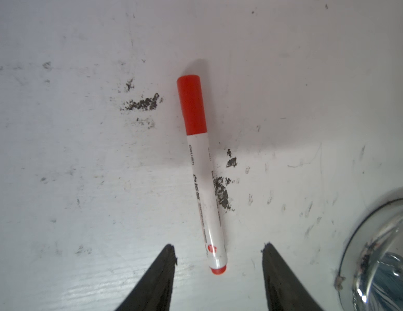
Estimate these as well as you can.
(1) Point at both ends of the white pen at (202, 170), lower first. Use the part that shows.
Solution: (220, 274) and (186, 75)
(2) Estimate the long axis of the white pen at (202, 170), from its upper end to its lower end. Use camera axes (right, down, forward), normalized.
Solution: [0.17, 0.97, 0.16]
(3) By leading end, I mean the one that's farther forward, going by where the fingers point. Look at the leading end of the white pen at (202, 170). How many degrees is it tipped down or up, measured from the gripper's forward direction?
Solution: 73 degrees up
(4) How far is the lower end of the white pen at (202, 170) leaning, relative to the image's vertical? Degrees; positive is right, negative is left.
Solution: 10
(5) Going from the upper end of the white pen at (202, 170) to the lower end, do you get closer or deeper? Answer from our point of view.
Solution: Deeper
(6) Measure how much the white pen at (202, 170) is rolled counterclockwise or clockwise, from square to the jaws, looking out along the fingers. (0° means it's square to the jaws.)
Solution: 9 degrees counterclockwise
